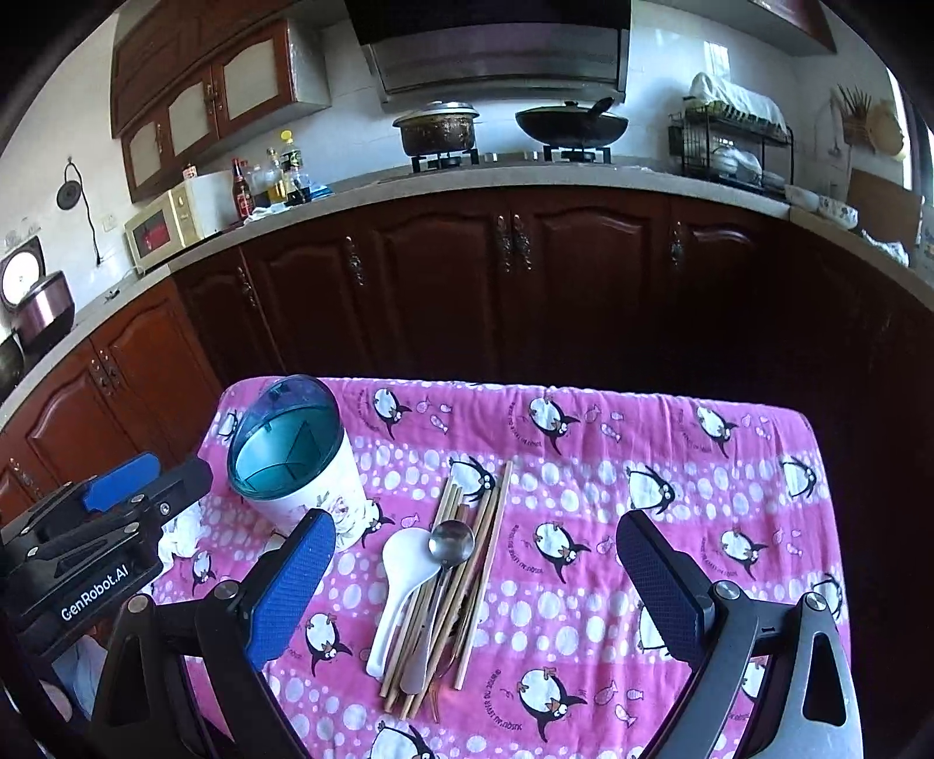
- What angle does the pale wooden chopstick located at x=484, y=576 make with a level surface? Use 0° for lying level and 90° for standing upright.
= 2°
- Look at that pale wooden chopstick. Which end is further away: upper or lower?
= upper
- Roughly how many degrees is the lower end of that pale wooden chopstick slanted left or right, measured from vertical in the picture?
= 13° left
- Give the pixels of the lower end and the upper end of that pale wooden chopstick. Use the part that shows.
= x=455, y=689 and x=510, y=460
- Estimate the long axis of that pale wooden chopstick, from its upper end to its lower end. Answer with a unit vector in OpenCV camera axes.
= x=-0.24, y=0.60, z=-0.76
